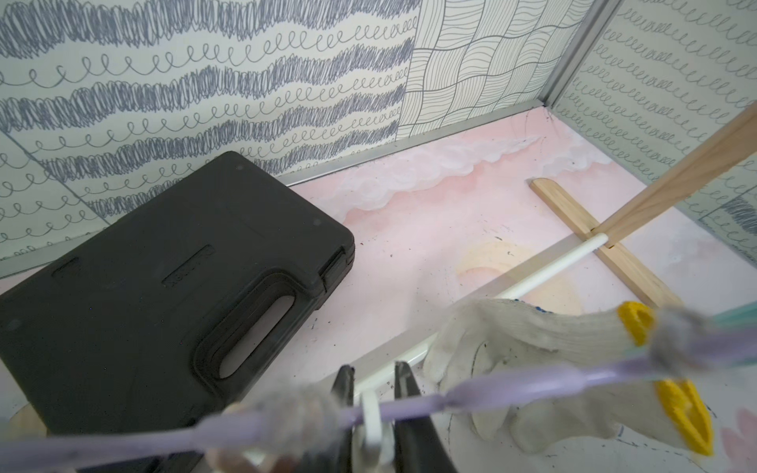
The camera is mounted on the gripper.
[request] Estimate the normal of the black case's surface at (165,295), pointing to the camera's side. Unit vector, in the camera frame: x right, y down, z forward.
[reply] [0.12, -0.54, -0.83]
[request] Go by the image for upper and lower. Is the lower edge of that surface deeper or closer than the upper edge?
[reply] closer
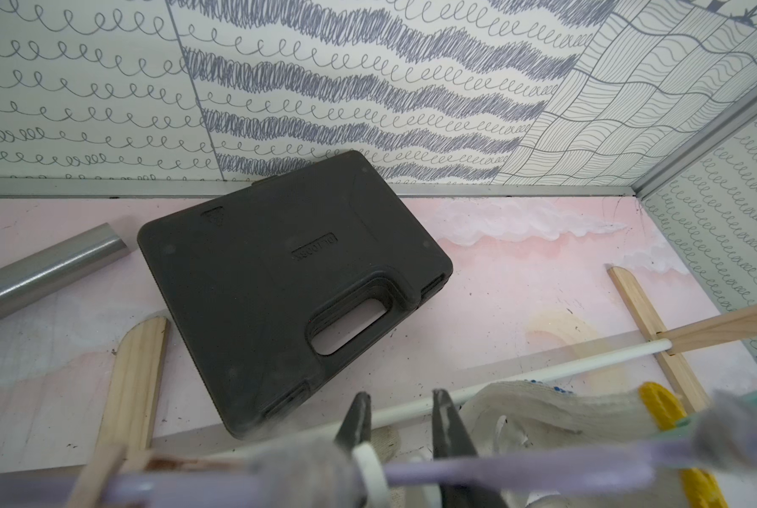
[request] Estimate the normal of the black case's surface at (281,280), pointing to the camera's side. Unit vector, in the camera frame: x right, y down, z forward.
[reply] [0.20, -0.49, -0.85]
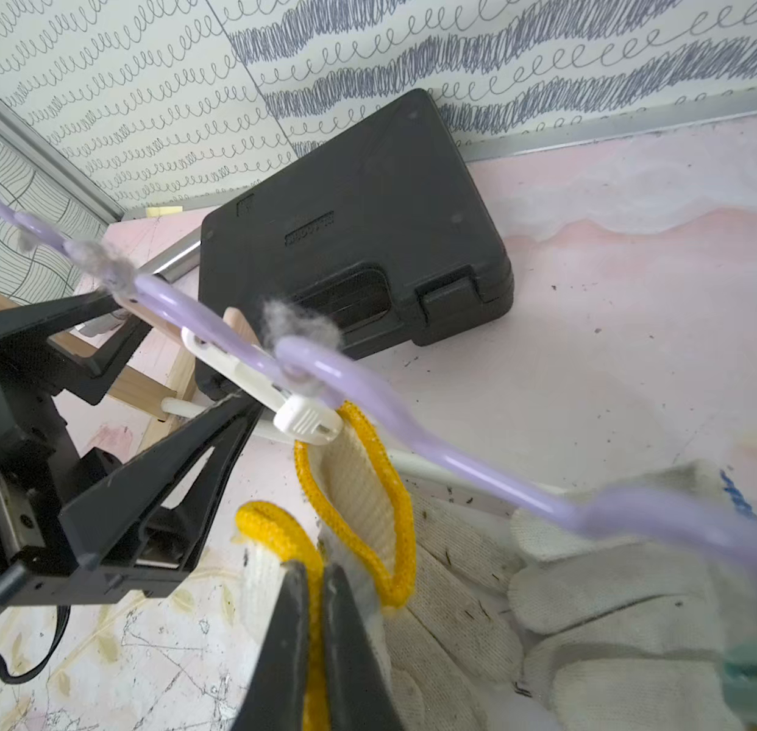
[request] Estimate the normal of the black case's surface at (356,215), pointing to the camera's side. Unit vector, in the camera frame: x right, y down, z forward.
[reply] [-0.33, -0.41, -0.85]
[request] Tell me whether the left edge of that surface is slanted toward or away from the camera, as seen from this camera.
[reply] away from the camera
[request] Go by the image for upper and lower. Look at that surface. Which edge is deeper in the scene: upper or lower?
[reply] the upper edge
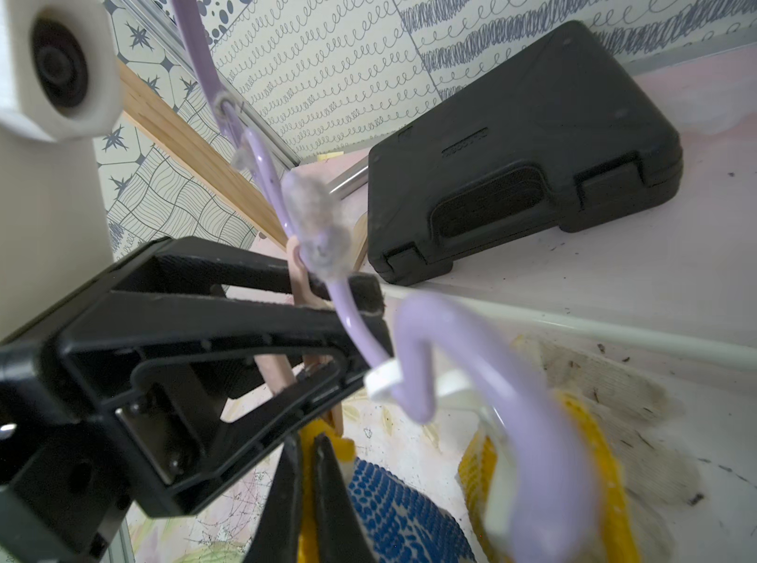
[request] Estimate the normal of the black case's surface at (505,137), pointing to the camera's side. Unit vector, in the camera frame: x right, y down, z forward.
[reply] [-0.51, -0.47, -0.72]
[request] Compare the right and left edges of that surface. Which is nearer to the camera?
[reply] the right edge
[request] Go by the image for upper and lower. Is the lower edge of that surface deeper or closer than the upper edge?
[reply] closer
